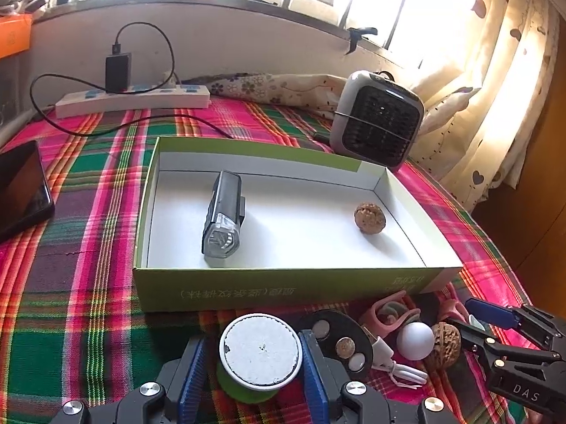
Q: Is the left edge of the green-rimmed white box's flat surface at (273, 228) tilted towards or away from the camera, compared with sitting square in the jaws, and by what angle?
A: 11° towards the camera.
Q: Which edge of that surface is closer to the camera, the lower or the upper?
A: The lower edge.
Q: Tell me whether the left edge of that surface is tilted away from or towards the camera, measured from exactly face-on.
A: Towards the camera.
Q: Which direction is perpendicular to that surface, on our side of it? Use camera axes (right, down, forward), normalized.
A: x=0.29, y=-0.76, z=-0.58
